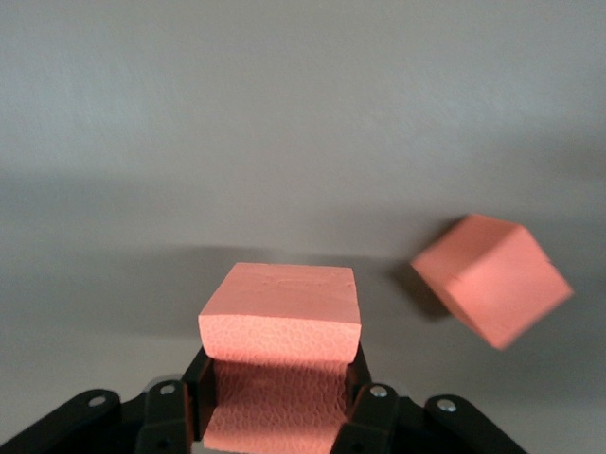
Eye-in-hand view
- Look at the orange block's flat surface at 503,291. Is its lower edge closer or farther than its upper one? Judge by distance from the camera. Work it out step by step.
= Normal (right, down, forward): [0.05, 0.17, -0.98]
Result: Farther
